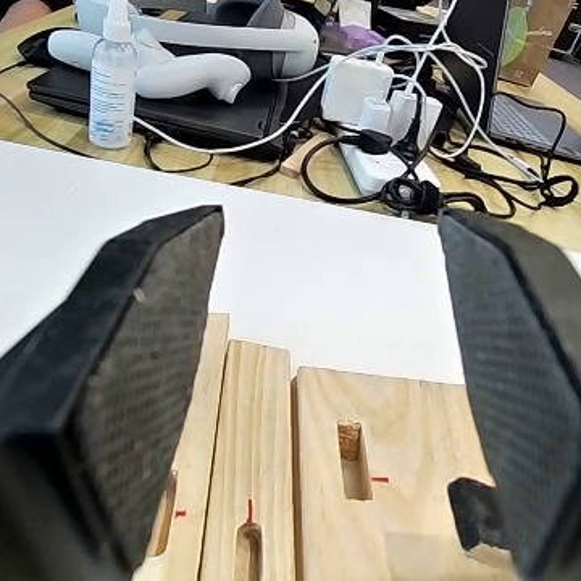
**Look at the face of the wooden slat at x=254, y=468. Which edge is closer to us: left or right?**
left

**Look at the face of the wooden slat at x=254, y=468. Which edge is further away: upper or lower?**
upper

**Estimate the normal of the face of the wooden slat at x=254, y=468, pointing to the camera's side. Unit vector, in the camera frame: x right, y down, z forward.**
[0.19, -0.73, -0.66]

